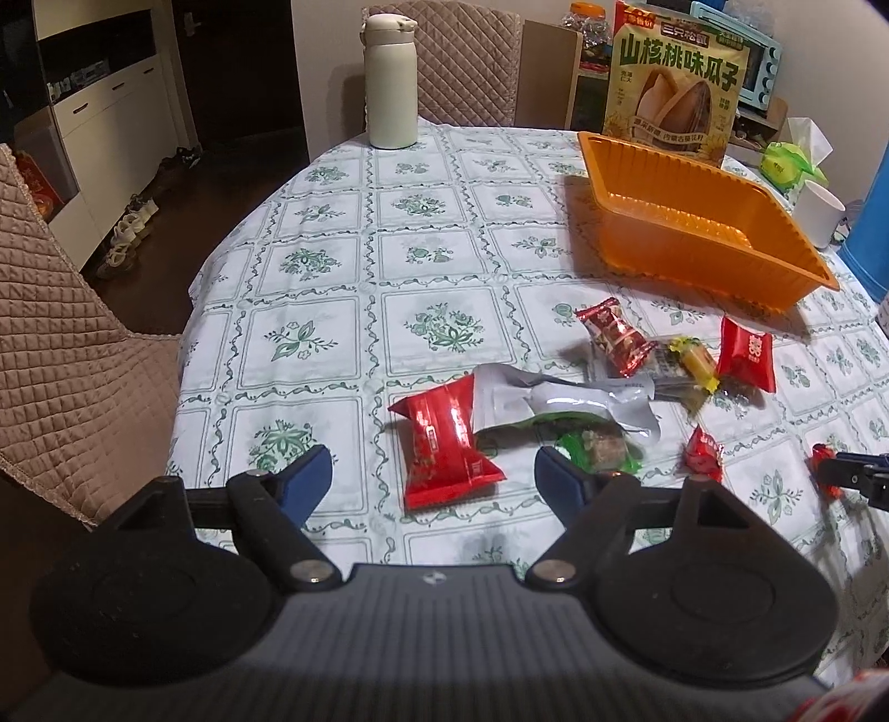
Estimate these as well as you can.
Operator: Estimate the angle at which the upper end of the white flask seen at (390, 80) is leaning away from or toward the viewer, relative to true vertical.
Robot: 0 degrees
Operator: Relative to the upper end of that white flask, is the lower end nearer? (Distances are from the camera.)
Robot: No
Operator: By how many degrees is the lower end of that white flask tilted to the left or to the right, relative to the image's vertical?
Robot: 2 degrees to the right
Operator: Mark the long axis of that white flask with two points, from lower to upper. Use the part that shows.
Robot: (393, 149) and (388, 14)
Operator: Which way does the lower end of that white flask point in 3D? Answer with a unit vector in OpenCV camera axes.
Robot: (-0.03, 0.64, 0.77)
